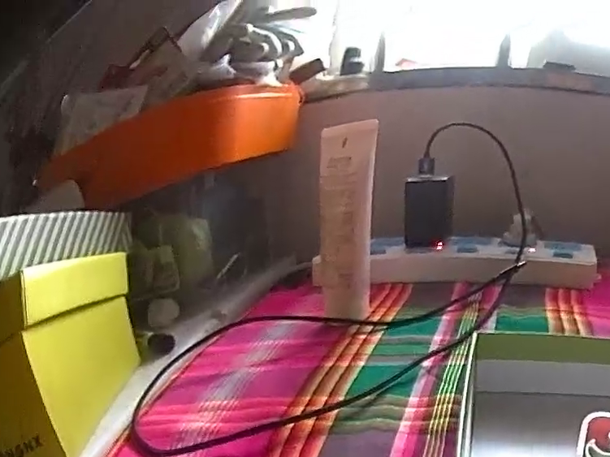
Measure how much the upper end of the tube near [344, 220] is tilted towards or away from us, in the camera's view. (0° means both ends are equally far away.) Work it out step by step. Ends: upper [352, 121]; lower [344, 320]
Axis, lower to upper (right, down, forward): x=-0.07, y=-0.99, z=-0.09
Result: 5 deg towards us
